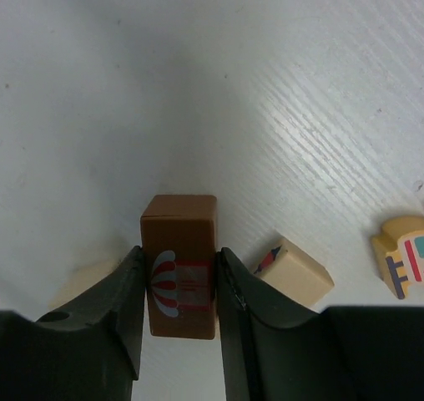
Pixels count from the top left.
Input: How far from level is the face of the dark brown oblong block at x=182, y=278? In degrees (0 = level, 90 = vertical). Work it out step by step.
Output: Normal (right, down, forward): x=-0.09, y=0.28, z=-0.95
Up: x=-0.04, y=0.33, z=-0.94
Result: 4°
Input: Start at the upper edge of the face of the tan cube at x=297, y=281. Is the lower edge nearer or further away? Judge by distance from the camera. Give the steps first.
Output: Normal (right, down, forward): x=-0.03, y=0.32, z=-0.95
Result: Further away
